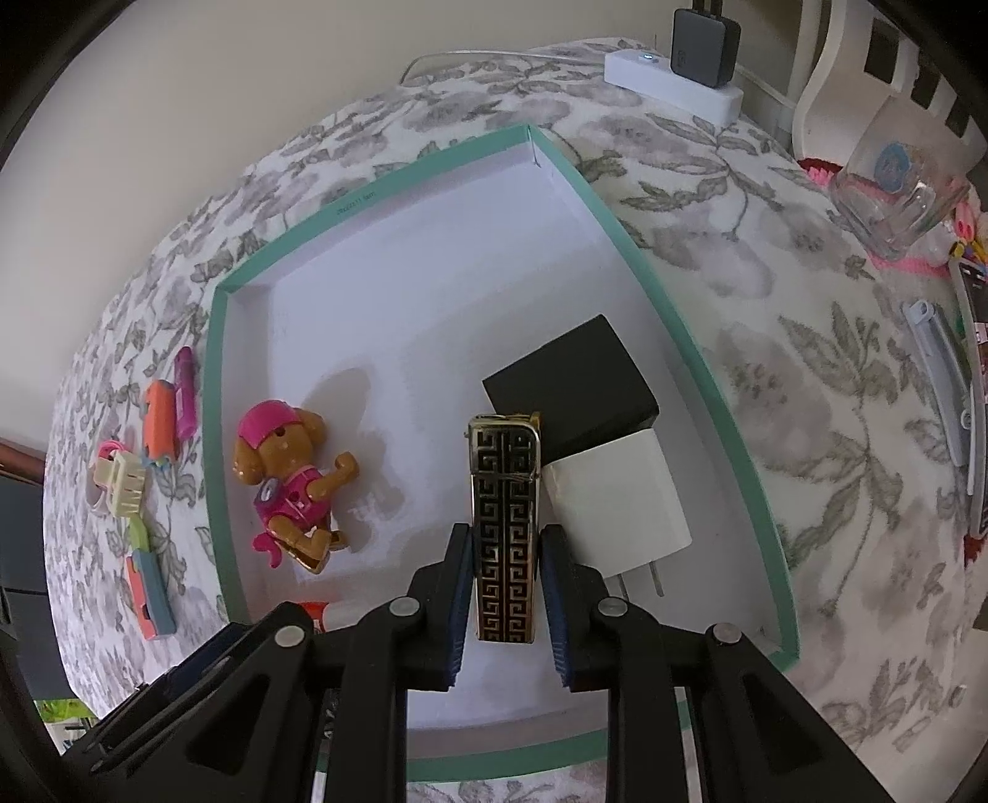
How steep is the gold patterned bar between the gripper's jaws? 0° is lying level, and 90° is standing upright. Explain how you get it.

Ends: upper (x=504, y=413); lower (x=505, y=643)
Axis, lower to upper (right, down, forward): x=-0.01, y=-1.00, z=-0.06
Up: x=-0.21, y=-0.31, z=-0.93
Result: 22 degrees

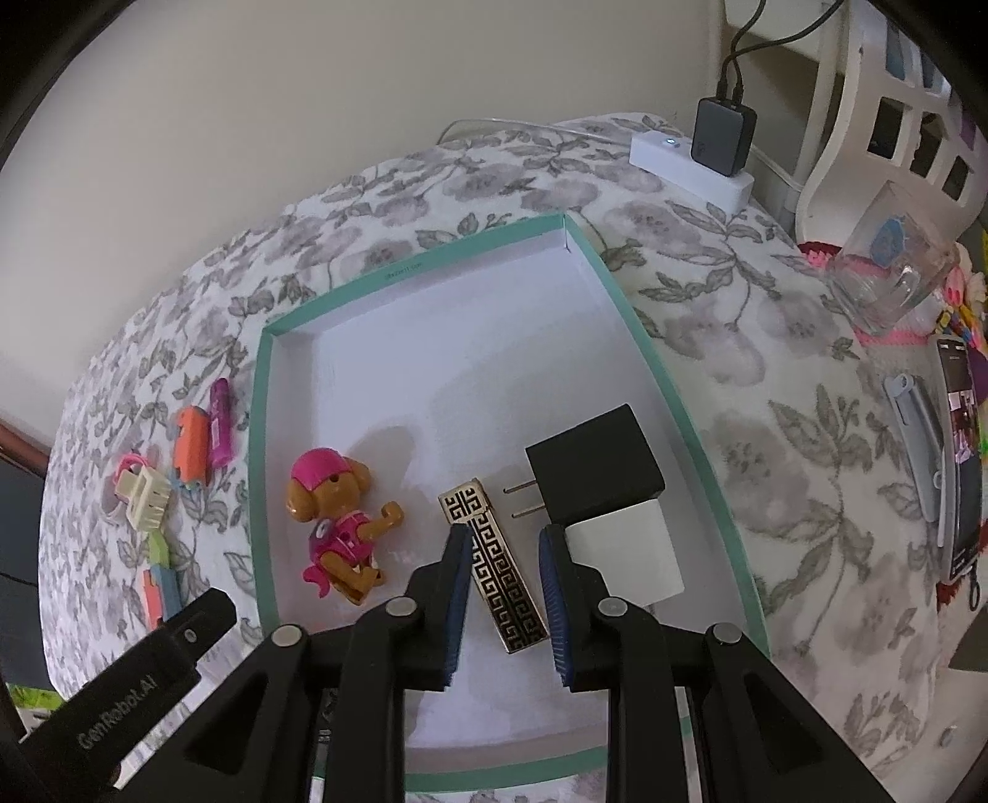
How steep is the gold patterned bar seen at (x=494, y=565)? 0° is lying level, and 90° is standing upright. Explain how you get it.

Ends: lower (x=528, y=646); upper (x=462, y=483)
Axis, upper to lower (right, down, forward): x=0.36, y=0.80, z=-0.48
Up: x=-0.18, y=-0.45, z=-0.88
Result: 0 degrees

